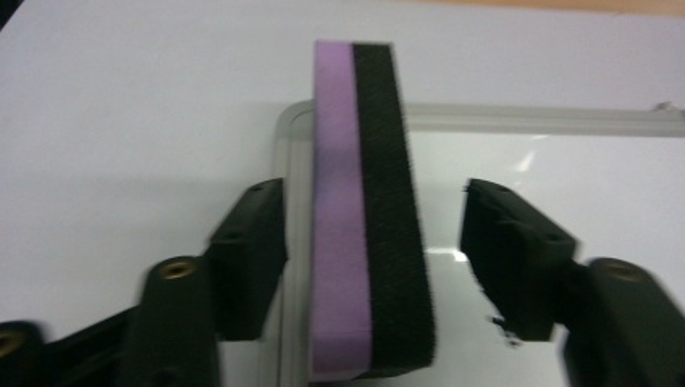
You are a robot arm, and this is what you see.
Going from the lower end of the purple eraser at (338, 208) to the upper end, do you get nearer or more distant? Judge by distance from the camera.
more distant
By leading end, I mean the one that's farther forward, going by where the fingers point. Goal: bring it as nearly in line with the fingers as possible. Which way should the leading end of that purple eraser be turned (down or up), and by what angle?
turn it down by 41°
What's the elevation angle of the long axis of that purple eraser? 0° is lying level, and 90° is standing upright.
0°
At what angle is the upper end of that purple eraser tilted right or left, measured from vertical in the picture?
left by 2°
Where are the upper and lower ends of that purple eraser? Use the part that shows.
(332, 42) and (344, 380)
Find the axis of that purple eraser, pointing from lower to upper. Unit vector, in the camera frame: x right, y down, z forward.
[-0.04, -0.86, 0.51]
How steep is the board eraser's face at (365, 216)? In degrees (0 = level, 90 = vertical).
1°
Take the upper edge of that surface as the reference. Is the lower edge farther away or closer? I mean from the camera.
closer
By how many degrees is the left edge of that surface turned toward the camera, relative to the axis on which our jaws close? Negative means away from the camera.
3
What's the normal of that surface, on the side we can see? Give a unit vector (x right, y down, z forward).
[0.05, -0.51, -0.86]
